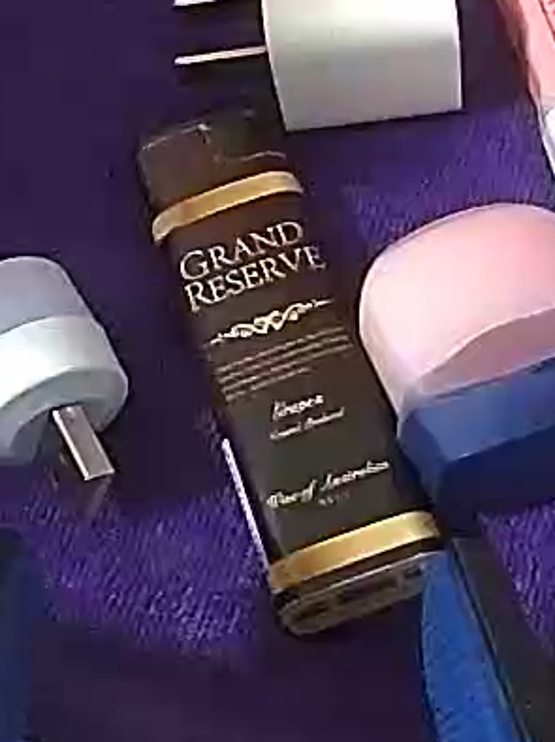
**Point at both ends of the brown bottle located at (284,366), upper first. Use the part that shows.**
(195,117) and (373,614)

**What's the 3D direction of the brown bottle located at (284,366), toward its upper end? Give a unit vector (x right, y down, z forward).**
[-0.30, -0.85, 0.42]

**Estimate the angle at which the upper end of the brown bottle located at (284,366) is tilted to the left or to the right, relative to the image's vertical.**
20 degrees to the left

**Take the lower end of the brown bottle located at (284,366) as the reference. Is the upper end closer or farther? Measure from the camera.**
farther

